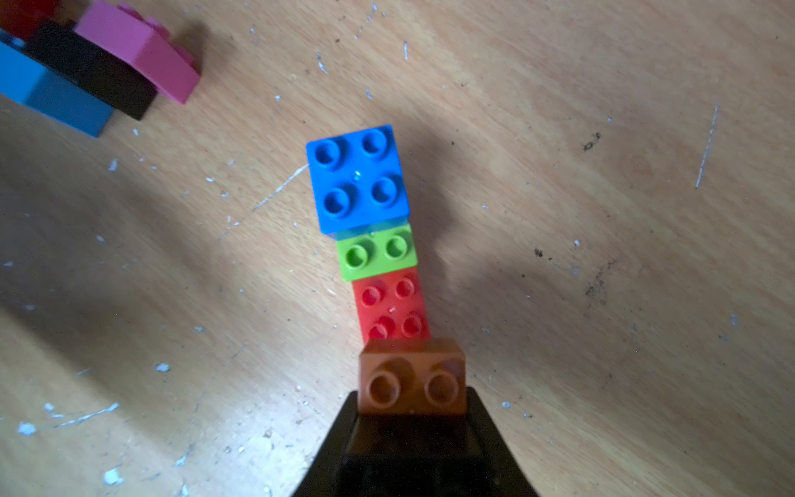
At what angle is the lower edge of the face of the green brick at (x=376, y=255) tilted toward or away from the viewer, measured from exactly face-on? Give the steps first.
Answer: Normal (right, down, forward): x=0.10, y=0.03, z=-1.00
Result: 3° away
